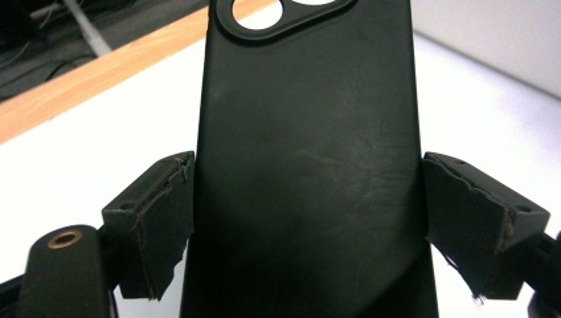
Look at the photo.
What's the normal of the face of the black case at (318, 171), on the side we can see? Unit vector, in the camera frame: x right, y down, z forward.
x=0.02, y=-0.15, z=-0.99

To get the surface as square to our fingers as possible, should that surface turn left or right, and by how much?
Turn it left by 1°.

